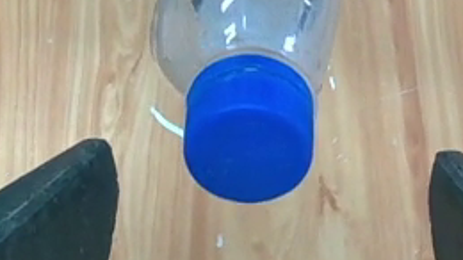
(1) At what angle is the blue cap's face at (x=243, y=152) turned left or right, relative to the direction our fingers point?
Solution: 2° right.
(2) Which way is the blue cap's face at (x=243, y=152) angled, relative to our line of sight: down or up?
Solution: Down.
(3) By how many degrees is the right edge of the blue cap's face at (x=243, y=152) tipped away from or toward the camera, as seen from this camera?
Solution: 3° toward.
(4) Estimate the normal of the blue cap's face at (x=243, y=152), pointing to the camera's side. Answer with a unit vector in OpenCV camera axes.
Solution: (-0.05, 0.54, -0.84)
